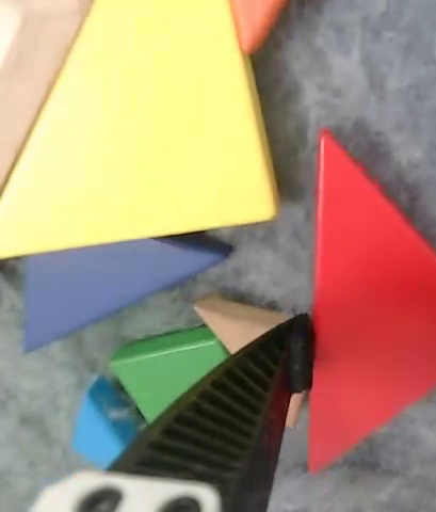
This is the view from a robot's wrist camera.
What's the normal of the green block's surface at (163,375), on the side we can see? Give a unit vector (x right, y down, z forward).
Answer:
x=-0.25, y=0.49, z=-0.83
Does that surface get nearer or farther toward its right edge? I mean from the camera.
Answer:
nearer
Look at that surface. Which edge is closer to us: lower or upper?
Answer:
upper
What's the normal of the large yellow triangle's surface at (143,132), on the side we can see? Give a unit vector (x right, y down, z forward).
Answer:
x=-0.28, y=0.44, z=-0.85
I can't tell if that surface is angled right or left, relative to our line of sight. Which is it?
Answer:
left
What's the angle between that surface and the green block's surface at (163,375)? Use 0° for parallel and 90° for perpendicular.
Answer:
4°
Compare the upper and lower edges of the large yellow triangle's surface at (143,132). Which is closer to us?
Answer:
upper
